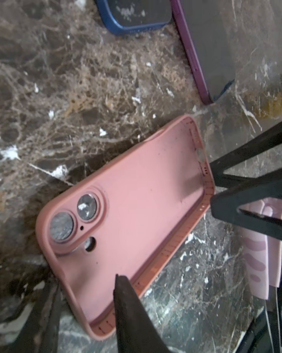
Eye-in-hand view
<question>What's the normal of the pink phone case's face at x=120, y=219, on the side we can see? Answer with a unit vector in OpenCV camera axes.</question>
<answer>x=0.74, y=-0.06, z=-0.67</answer>
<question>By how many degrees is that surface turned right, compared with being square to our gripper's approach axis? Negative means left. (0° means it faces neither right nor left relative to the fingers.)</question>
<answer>35</answer>
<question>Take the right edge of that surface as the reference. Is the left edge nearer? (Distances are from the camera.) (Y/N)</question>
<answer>Y</answer>
